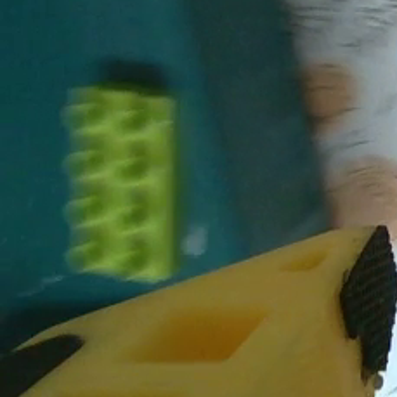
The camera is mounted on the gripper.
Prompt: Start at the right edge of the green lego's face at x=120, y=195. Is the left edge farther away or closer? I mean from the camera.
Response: farther away

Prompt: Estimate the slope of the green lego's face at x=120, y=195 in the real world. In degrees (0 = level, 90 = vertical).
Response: 2°

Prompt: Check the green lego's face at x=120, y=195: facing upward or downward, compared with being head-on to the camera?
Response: down

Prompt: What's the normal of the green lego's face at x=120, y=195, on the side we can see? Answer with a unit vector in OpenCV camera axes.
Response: (-0.58, 0.37, -0.73)

